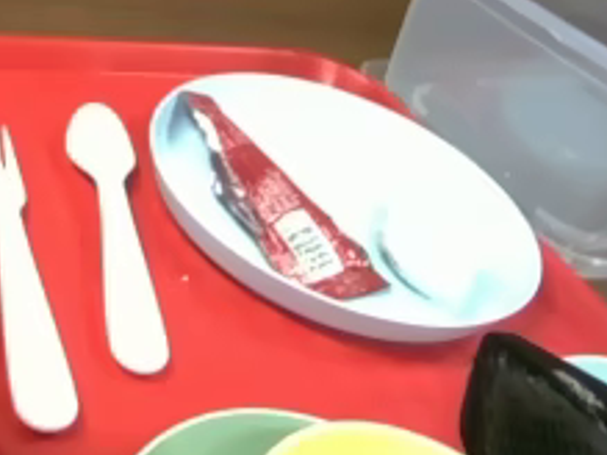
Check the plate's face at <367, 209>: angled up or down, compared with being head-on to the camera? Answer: Up.
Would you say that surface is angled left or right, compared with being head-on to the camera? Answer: Right.
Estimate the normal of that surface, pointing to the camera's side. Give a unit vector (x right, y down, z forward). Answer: x=0.32, y=-0.76, z=-0.57
